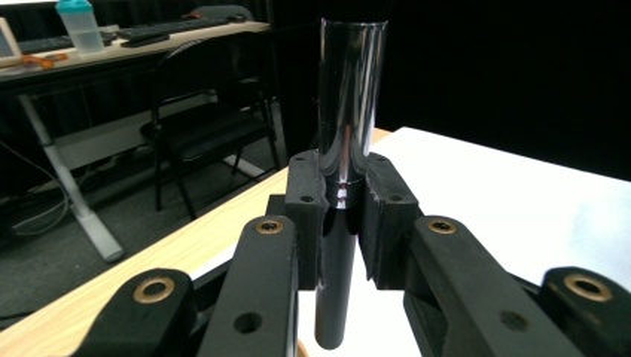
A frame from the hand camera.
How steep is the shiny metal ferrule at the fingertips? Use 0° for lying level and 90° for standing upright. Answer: 86 degrees
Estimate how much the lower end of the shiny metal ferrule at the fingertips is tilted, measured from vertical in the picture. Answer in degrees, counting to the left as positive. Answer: 3
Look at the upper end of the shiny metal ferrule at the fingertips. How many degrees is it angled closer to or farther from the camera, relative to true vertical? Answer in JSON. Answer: {"direction": "farther", "degrees": 1}
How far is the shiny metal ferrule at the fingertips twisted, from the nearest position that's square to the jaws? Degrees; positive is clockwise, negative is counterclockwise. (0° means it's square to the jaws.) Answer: 0
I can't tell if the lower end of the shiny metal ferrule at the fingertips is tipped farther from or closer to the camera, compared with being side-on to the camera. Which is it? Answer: farther
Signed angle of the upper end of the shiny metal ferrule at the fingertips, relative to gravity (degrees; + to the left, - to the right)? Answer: -4
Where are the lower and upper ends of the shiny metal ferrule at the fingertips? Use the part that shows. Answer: column 341, row 209 and column 351, row 20
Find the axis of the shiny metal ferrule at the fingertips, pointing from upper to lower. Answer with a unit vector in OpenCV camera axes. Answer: (0.00, 0.85, 0.53)
